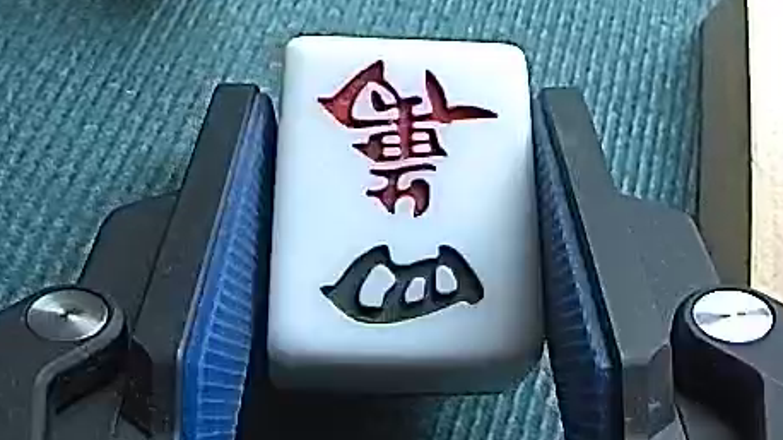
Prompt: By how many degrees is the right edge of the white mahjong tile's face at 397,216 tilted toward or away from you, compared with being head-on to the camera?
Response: 5 degrees away

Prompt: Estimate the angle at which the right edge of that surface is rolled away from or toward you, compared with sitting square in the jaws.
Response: 3 degrees away

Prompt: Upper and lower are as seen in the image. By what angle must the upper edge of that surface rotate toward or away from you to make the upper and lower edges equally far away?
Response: turn it 19 degrees toward me

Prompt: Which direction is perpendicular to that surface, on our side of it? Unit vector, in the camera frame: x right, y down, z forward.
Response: x=0.07, y=-0.33, z=-0.94

